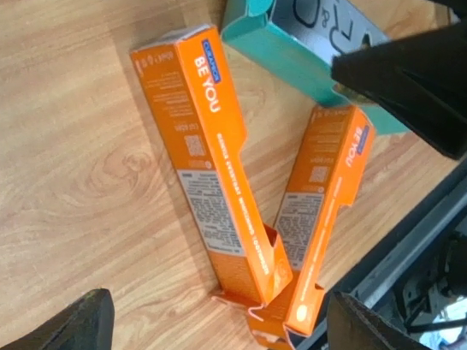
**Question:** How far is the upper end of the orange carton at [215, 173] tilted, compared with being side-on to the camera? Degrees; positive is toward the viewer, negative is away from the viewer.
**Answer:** 18

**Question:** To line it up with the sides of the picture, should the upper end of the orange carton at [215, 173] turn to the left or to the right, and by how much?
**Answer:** Turn it 20° to the right

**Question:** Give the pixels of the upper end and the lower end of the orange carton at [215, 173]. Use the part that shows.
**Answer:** [164, 34] and [262, 305]

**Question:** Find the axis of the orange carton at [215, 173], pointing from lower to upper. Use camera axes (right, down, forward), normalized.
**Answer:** (-0.31, -0.90, -0.30)

